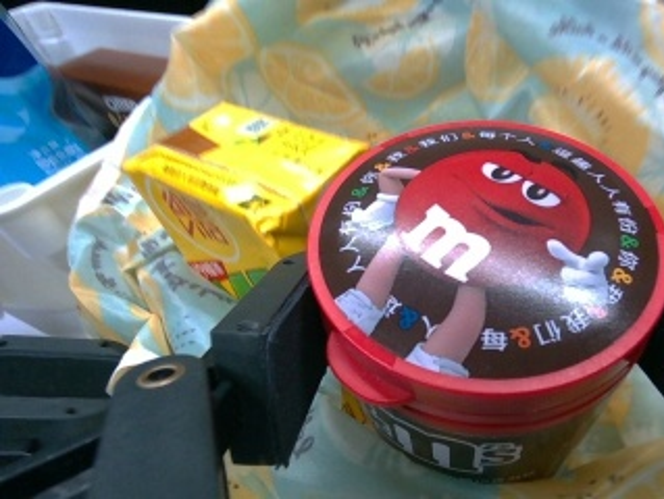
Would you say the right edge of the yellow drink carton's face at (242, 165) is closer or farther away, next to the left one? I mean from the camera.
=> closer
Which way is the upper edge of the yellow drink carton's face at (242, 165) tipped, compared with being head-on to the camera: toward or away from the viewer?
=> away from the viewer
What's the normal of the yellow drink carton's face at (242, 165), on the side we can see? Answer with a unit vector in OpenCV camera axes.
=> x=-0.24, y=-0.67, z=-0.70
